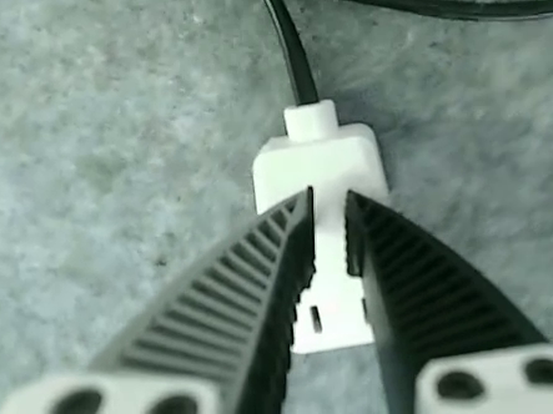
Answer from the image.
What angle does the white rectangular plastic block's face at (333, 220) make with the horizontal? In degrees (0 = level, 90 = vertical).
4°
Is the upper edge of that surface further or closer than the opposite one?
Closer
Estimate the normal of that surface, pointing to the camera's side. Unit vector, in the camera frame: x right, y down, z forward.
[-0.20, 0.33, -0.92]
